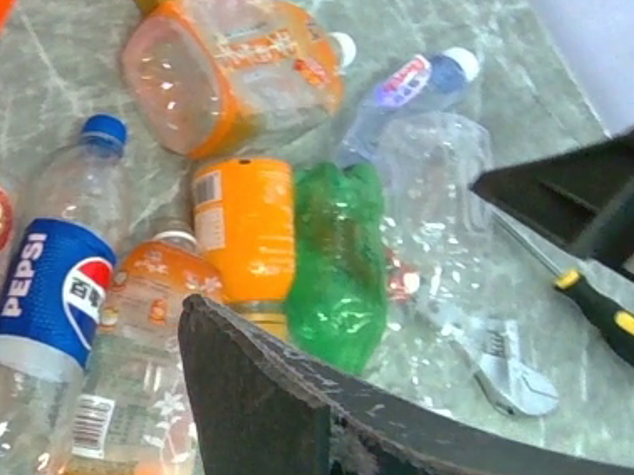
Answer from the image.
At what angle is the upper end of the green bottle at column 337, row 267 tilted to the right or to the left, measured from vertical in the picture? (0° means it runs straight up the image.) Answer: Right by 2 degrees
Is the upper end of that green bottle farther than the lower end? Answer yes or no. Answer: Yes
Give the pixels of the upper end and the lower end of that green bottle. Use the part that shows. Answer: column 342, row 163 and column 333, row 371
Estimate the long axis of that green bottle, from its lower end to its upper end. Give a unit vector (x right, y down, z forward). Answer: x=0.05, y=-0.98, z=0.22
